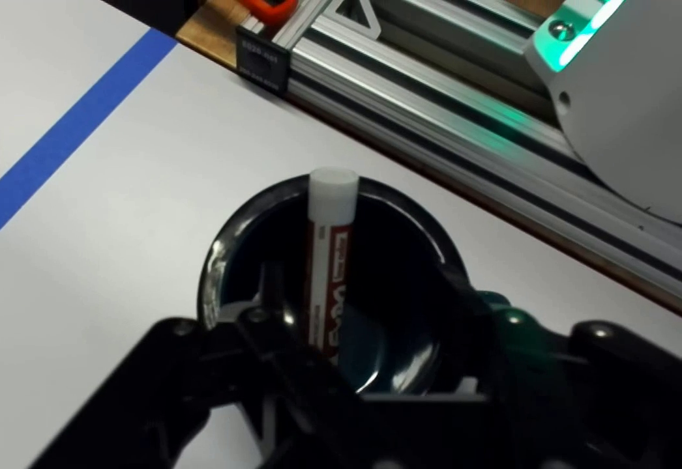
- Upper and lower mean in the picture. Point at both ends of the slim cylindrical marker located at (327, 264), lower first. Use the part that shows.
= (317, 361) and (336, 168)
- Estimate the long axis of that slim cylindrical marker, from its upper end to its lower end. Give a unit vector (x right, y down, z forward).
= (-0.09, 0.92, 0.38)
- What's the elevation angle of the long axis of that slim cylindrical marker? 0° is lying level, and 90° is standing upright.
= 44 deg
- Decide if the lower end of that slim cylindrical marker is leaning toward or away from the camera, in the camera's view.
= Away from the camera
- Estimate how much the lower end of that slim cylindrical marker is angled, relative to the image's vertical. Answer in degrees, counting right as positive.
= -5
